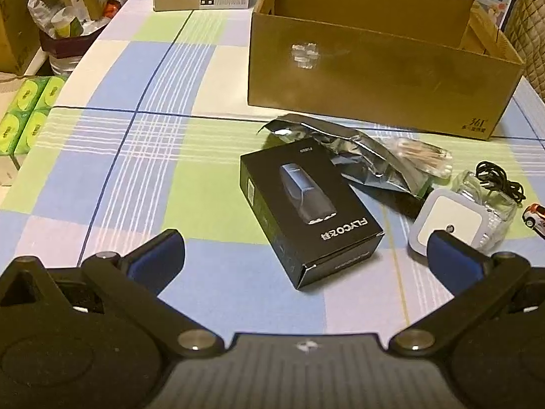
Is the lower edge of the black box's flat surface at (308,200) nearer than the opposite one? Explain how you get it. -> Normal (right, down, forward): (0.05, -0.61, -0.79)
Result: yes
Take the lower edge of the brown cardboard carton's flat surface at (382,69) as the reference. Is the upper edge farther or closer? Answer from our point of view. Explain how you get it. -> Normal (right, down, forward): (-0.12, 0.81, -0.57)
Result: closer
